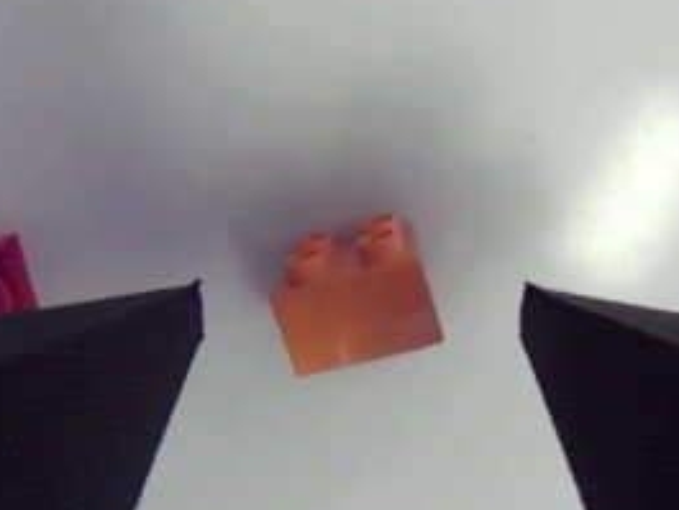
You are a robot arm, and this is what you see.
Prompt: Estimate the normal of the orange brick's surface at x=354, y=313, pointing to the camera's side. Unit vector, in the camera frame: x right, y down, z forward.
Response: x=-0.07, y=0.27, z=-0.96

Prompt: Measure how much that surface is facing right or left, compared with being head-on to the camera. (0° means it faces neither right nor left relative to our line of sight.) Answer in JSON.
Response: {"direction": "left", "degrees": 2}

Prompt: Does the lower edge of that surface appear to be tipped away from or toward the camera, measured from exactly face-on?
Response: away

